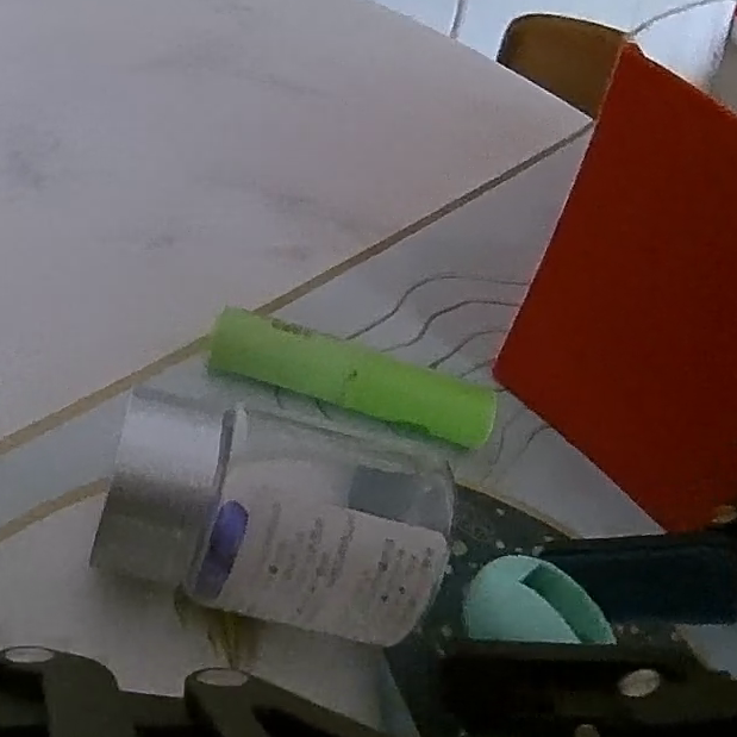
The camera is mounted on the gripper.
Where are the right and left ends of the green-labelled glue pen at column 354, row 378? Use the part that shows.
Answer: column 493, row 425 and column 211, row 333
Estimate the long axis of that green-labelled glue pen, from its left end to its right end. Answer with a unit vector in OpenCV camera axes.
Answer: x=0.93, y=0.28, z=0.22
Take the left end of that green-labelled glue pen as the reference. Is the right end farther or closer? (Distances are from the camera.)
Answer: farther
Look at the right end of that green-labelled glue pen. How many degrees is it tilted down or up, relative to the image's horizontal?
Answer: 18° down
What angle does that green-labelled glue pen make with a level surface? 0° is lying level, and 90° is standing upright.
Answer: 1°
